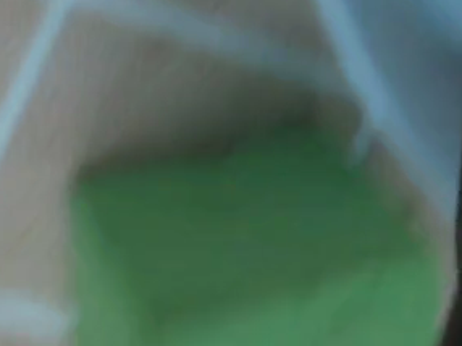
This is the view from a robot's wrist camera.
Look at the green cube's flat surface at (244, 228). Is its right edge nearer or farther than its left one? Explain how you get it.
Normal (right, down, forward): x=0.15, y=-0.72, z=-0.67
Result: farther
